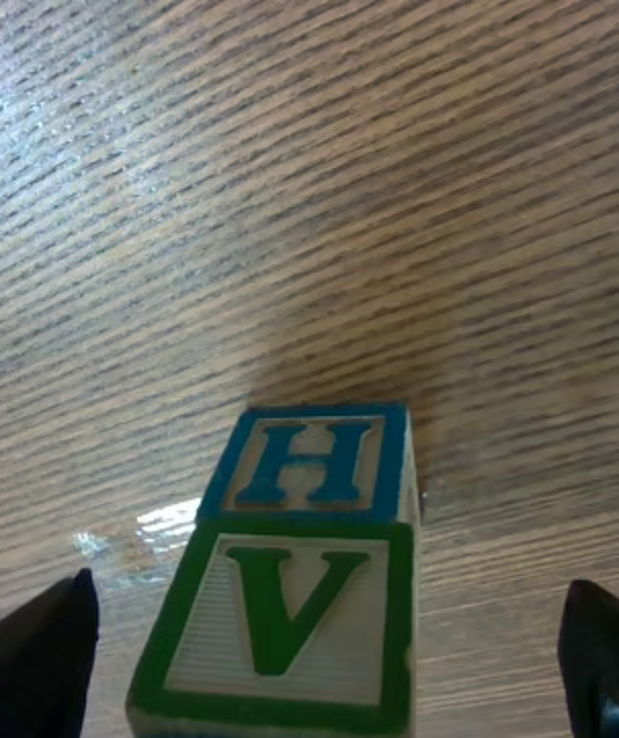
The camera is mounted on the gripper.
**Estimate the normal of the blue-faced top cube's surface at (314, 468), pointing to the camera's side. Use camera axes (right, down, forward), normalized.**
(-0.14, -0.86, -0.49)

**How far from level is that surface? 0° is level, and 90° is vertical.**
90°

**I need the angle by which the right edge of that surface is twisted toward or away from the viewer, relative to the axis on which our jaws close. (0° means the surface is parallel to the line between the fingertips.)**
Toward the viewer by 7°

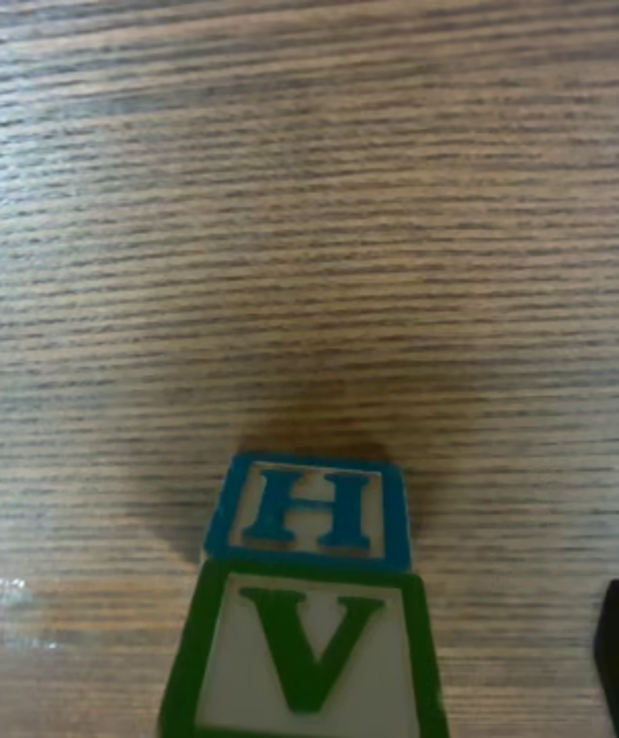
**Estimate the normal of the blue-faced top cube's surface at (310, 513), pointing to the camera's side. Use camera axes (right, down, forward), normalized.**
(0.05, -0.94, -0.34)

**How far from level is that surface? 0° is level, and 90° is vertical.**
87°

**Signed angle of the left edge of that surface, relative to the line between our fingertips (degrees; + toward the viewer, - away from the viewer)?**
2

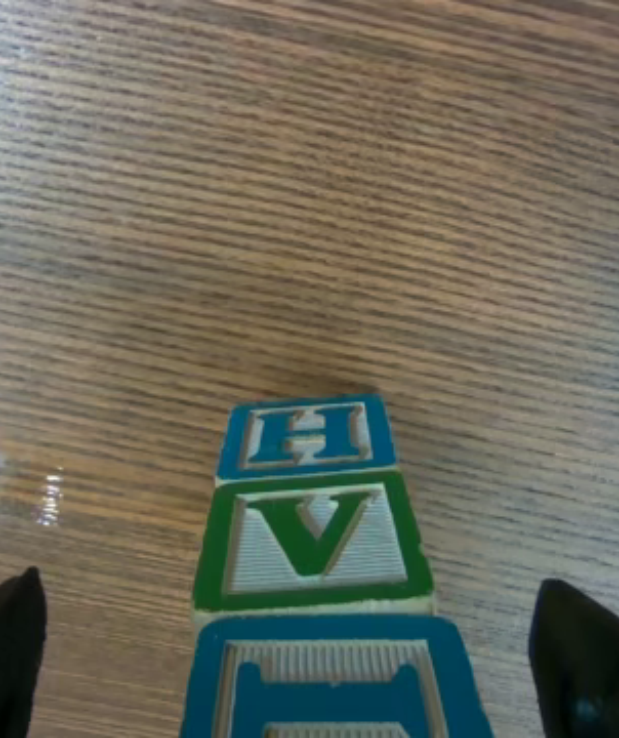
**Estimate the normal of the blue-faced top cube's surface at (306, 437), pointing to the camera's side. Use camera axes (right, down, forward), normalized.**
(-0.13, -0.91, -0.38)

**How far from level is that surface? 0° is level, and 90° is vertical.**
89°

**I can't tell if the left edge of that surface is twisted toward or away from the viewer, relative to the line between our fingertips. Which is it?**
Away from the viewer

